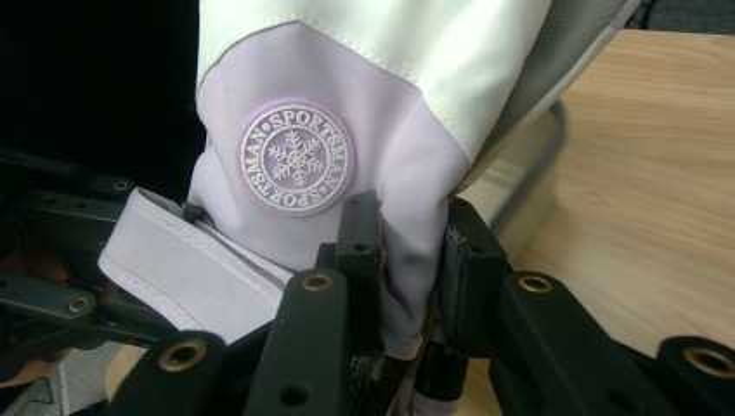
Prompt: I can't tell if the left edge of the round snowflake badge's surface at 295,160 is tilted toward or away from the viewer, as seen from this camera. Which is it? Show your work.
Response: Normal (right, down, forward): (-0.10, 0.20, -0.97)
Result: away from the viewer

